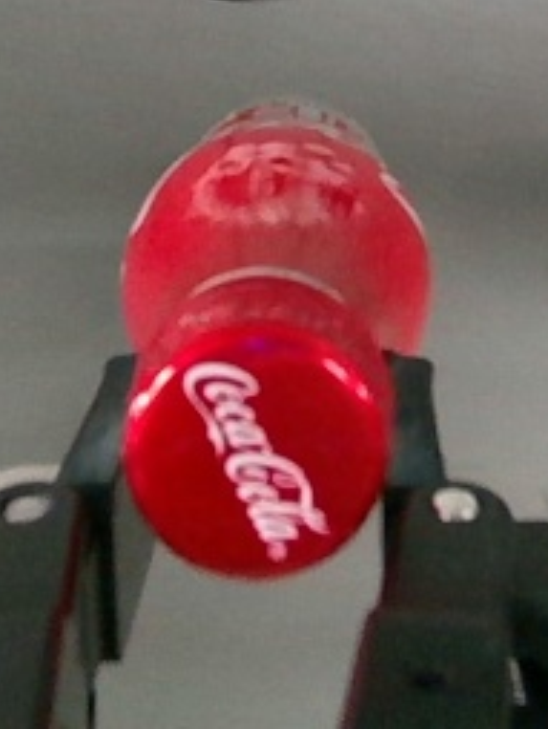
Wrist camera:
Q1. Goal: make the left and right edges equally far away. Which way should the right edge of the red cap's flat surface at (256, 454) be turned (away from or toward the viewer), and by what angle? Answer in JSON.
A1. {"turn": "away", "degrees": 6}

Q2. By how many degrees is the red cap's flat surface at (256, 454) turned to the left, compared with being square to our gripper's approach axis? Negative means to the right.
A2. 2

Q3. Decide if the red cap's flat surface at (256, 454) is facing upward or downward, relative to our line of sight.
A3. down

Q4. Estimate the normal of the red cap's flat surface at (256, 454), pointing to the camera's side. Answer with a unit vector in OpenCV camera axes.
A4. (-0.09, 0.32, -0.94)

